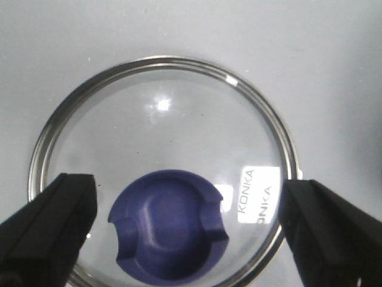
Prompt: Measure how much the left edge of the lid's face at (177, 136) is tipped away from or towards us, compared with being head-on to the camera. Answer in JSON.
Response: {"direction": "towards", "degrees": 4}

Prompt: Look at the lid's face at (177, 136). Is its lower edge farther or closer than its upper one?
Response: Farther

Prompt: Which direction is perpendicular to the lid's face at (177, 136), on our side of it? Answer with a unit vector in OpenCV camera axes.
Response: [0.11, 0.22, -0.97]

